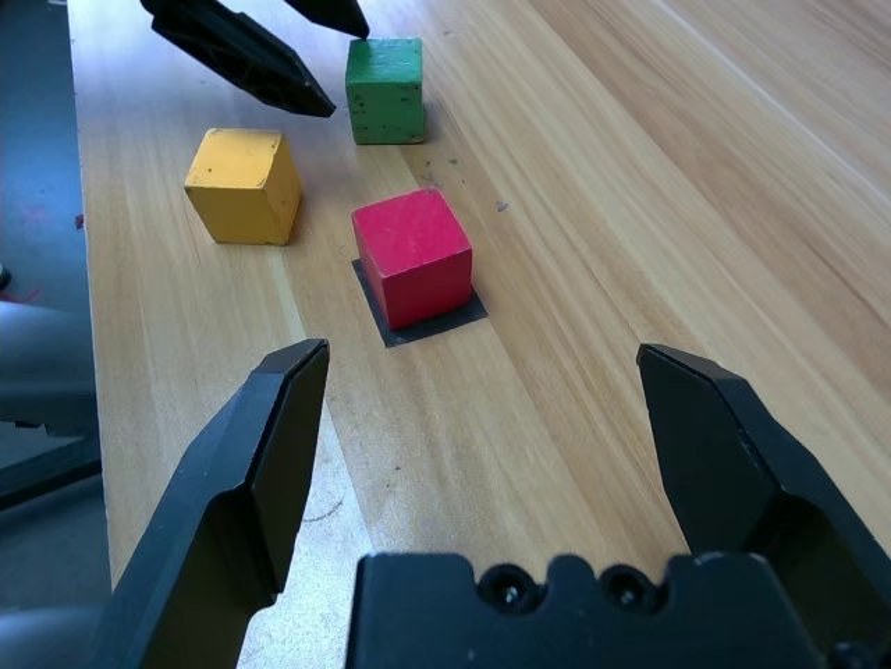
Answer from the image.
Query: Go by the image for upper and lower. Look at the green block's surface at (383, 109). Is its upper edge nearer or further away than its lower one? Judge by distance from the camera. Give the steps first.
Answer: Normal (right, down, forward): [0.03, 0.83, -0.55]
Result: Nearer
